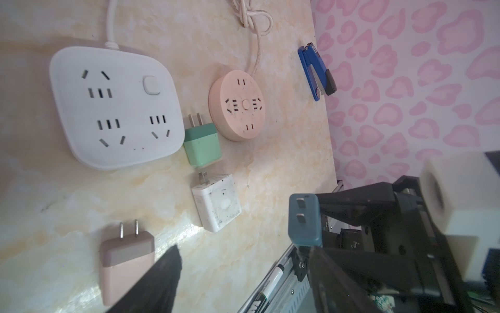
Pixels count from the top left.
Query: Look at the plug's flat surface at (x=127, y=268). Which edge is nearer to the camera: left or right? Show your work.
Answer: Normal (right, down, forward): (0.72, -0.04, -0.69)
Result: The left edge.
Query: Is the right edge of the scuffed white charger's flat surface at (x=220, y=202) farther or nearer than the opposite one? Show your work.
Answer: Normal (right, down, forward): (0.72, -0.06, -0.69)
Result: Farther.
